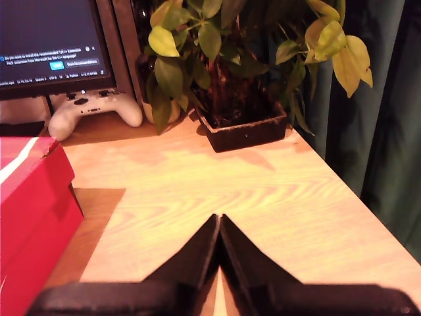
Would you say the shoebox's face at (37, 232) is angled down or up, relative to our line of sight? Down.
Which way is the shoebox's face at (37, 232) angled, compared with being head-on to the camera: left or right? Right.
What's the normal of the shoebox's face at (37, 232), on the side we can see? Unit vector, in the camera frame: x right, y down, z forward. x=0.99, y=0.08, z=-0.09
